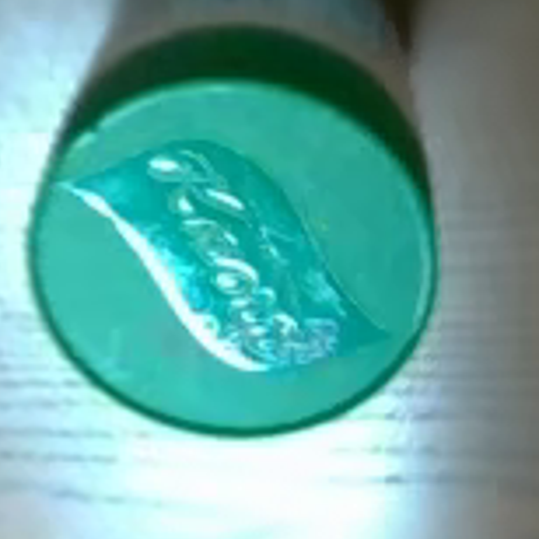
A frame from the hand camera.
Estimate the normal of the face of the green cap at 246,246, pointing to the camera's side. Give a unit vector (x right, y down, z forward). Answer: x=0.01, y=0.41, z=-0.91
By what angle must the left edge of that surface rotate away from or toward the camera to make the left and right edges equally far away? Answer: turn it toward the camera by 1 deg
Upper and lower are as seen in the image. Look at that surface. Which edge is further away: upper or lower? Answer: lower
